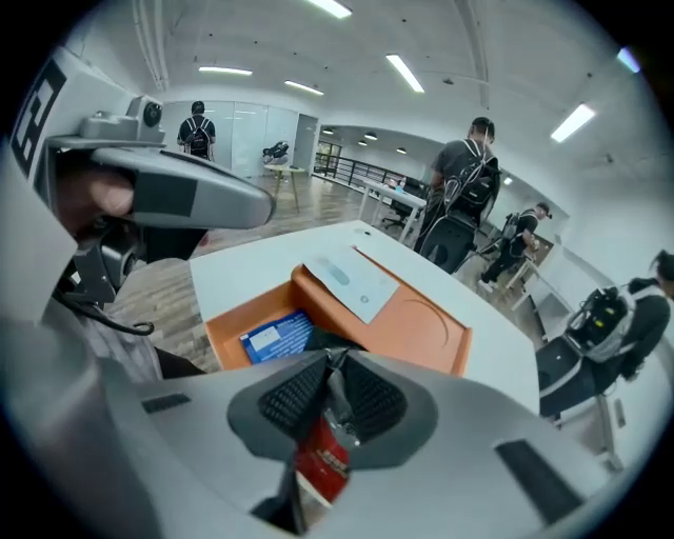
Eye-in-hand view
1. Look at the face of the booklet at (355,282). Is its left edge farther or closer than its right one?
closer
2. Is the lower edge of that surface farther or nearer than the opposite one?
nearer
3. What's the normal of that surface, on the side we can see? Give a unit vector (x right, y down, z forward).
(0.27, -0.65, -0.71)
